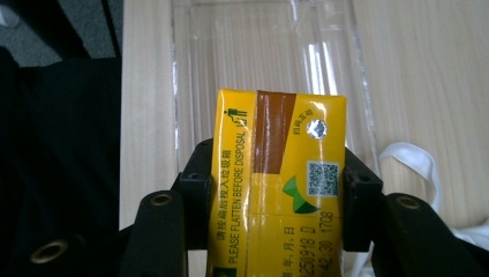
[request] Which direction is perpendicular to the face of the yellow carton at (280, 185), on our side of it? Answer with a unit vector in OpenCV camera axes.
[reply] (0.00, -0.06, -1.00)
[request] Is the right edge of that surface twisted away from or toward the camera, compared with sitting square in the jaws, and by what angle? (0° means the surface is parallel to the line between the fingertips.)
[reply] 1° toward
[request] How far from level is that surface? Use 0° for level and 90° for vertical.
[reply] 7°
